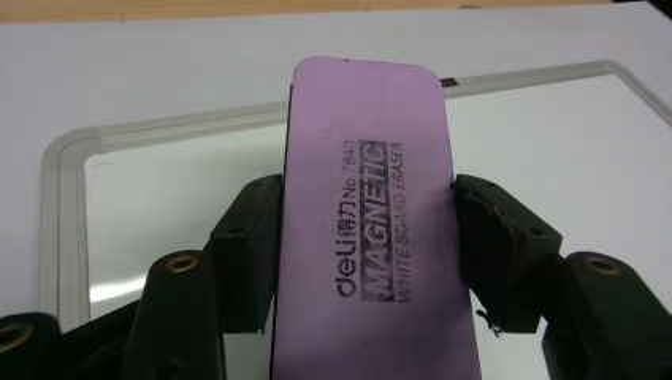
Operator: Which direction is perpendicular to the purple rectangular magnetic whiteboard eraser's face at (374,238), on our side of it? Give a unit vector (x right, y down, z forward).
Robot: [0.12, -0.41, -0.90]
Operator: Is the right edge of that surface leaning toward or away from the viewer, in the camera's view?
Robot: away
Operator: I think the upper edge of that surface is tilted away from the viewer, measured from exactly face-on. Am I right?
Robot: yes
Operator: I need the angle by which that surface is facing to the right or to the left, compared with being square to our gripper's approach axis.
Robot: right by 10 degrees
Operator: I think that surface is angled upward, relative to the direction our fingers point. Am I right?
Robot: yes
